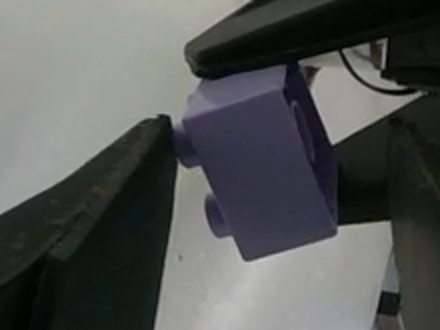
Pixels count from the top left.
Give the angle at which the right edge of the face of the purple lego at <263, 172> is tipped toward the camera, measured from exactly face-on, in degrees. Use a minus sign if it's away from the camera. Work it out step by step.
Normal (right, down, forward): (-0.16, 0.45, -0.88)
Result: 7
